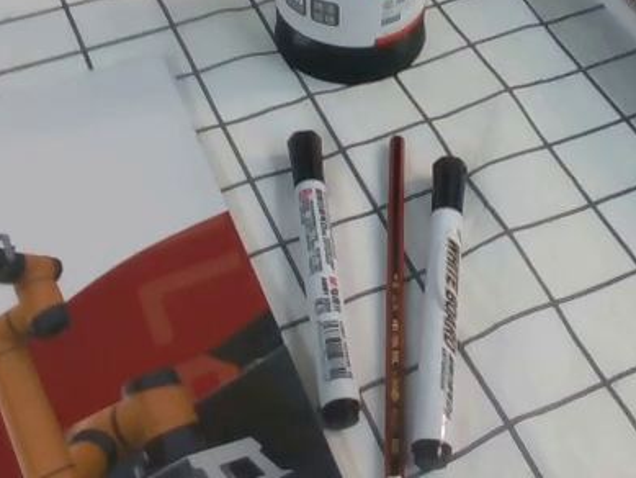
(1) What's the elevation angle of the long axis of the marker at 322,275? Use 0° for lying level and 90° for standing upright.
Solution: 0°
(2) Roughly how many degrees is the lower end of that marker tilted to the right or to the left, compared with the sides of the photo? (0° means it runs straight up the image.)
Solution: right by 7°
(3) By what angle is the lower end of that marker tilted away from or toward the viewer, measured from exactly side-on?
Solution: toward by 34°
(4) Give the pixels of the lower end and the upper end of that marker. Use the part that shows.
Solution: 342,428 and 304,130
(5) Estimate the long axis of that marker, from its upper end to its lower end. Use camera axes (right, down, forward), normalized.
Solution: x=0.11, y=0.81, z=-0.58
